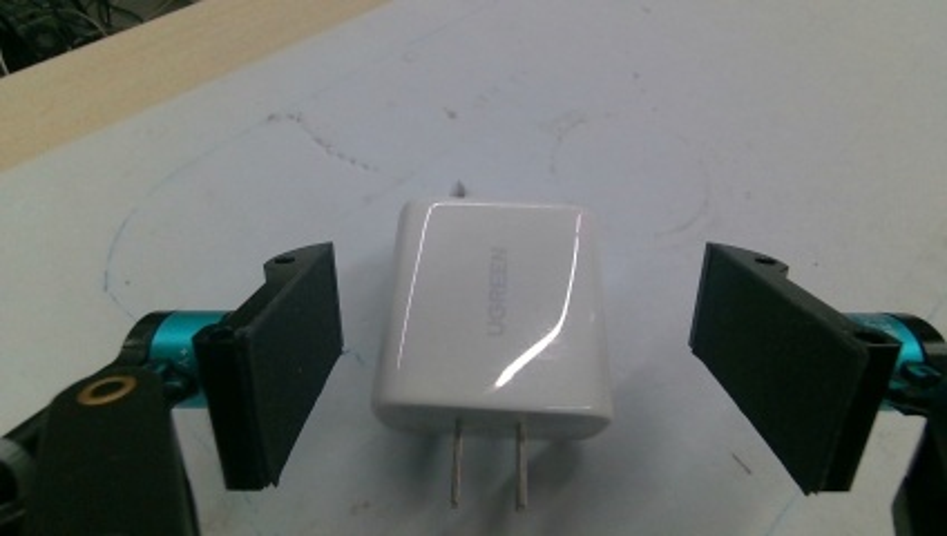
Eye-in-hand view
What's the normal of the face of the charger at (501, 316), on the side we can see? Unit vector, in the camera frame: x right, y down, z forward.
(0.03, -0.48, -0.88)

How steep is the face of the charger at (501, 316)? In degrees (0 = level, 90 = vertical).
0 degrees.

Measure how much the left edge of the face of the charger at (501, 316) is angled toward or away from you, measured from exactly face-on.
Toward by 5 degrees.

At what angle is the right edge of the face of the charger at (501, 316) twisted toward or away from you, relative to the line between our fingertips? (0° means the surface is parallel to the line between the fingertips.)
Away by 2 degrees.

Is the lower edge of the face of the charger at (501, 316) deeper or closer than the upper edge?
Closer.

